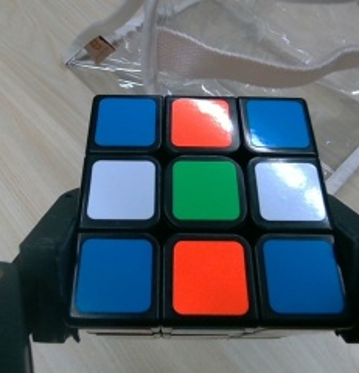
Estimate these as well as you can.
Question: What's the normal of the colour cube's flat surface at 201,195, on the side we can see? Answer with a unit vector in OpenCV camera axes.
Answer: [0.04, -0.48, -0.88]

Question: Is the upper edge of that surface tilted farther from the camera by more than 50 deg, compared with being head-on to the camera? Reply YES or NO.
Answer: NO

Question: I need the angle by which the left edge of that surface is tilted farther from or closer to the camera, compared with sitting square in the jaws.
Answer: 0 deg

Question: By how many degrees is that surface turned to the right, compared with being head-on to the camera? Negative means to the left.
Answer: 6

